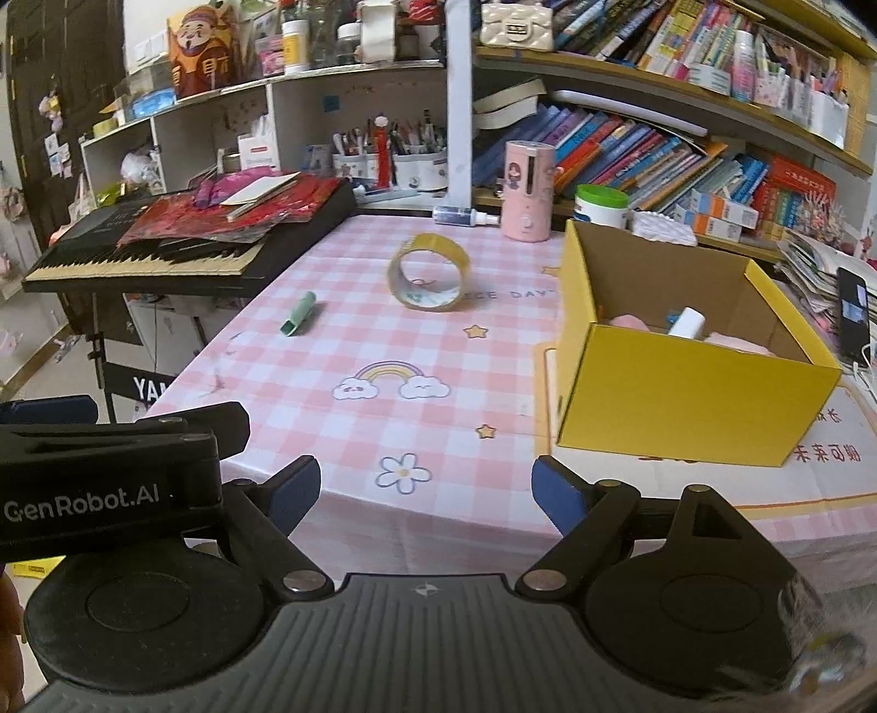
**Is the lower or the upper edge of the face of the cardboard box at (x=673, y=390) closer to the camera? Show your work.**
Normal (right, down, forward): [-0.22, 0.61, -0.76]
Result: upper

